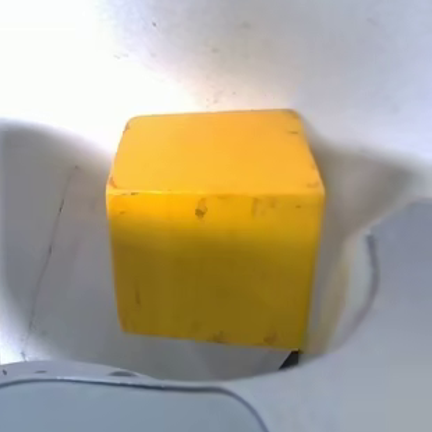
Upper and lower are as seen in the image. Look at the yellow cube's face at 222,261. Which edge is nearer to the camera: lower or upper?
the upper edge
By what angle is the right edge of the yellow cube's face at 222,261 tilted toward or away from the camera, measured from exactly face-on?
away from the camera by 1°
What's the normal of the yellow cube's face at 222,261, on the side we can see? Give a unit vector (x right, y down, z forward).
(0.02, 0.50, -0.86)
